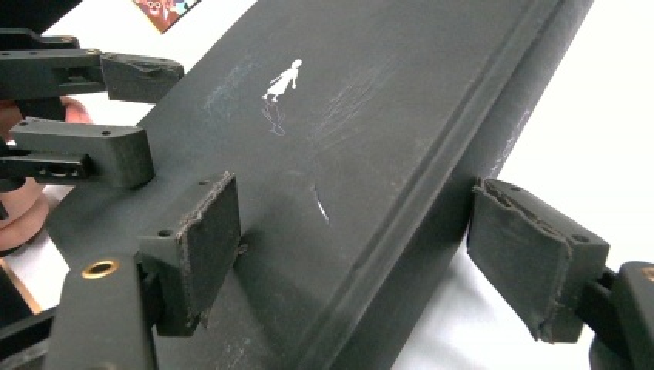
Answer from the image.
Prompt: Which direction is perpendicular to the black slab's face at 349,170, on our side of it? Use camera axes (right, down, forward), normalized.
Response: x=-0.34, y=-0.49, z=-0.81

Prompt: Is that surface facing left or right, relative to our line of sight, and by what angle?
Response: Left by 19 degrees

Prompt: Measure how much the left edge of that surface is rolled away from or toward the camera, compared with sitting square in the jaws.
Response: Away from the camera by 20 degrees

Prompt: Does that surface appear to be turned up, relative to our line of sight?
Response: Yes

